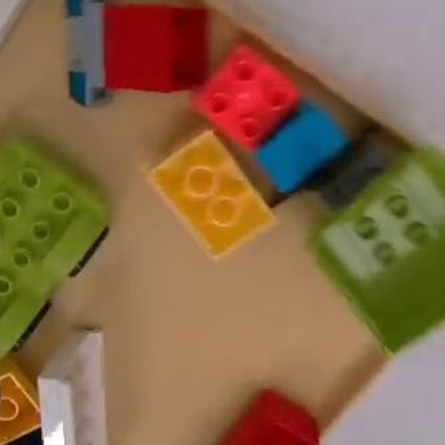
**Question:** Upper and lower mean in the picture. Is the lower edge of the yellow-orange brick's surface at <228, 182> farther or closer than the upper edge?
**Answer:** farther

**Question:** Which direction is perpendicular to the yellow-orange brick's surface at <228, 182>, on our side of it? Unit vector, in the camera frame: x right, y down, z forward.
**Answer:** x=-0.06, y=0.38, z=-0.92

